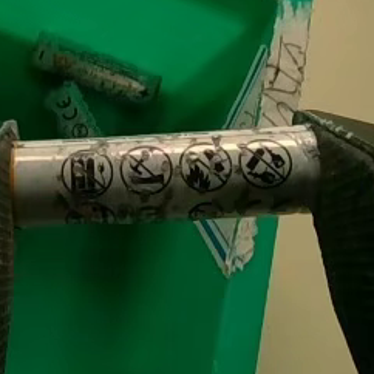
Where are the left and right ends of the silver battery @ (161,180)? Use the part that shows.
(12,189) and (319,169)
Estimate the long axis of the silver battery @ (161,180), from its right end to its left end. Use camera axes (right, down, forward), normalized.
[-0.99, 0.07, -0.09]
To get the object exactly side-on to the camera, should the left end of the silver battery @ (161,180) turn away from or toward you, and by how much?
Turn it 3 deg away from me.
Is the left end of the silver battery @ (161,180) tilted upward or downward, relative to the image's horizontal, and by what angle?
4 deg down.
